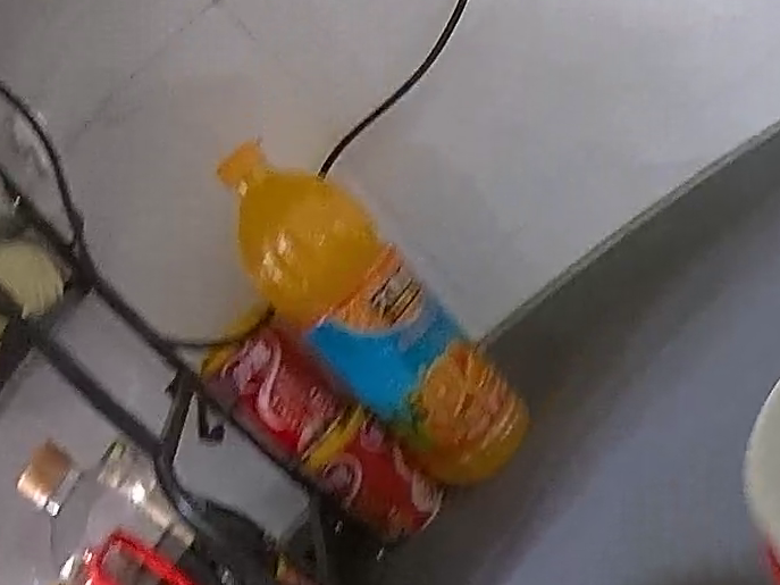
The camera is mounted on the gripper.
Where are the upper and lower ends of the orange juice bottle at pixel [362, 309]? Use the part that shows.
[230, 154] and [501, 465]

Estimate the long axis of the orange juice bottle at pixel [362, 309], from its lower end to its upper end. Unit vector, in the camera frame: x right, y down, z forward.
x=-0.65, y=-0.74, z=-0.15

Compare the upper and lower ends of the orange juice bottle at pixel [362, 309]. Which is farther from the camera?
the lower end

